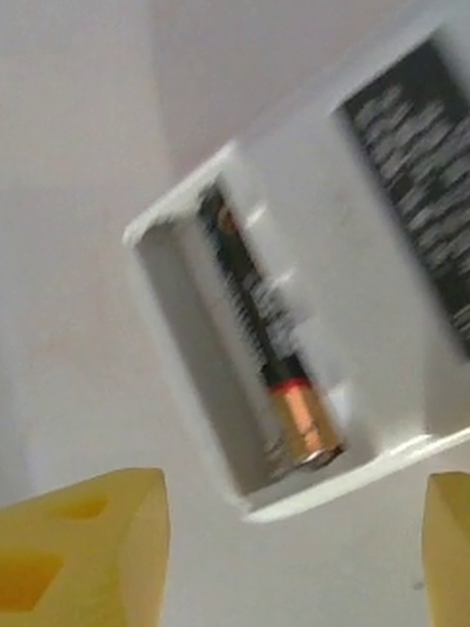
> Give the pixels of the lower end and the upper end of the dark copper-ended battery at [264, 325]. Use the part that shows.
[323, 465] and [206, 188]
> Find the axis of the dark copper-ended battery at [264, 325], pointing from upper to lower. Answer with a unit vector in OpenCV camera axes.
(0.38, 0.91, -0.18)
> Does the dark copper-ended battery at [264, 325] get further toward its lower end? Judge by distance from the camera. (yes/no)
no
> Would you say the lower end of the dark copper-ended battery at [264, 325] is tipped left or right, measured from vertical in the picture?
right
